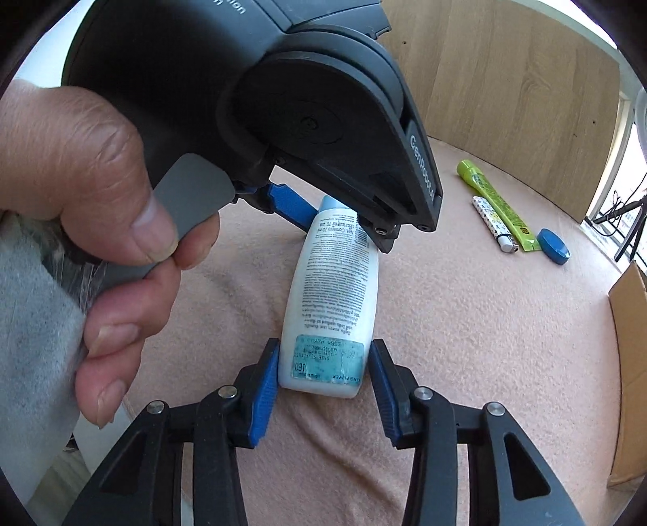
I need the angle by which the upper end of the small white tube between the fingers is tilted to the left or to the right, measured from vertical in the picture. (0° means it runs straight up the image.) to the right by 6 degrees
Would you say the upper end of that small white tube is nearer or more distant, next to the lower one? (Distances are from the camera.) more distant
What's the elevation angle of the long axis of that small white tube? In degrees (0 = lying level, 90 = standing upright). 7 degrees
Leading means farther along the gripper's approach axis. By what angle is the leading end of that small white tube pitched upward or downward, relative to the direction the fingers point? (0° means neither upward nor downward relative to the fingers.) upward by 42 degrees
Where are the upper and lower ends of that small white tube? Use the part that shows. (343, 198) and (321, 395)
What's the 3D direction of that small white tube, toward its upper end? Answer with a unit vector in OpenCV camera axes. [0.12, -0.79, 0.60]
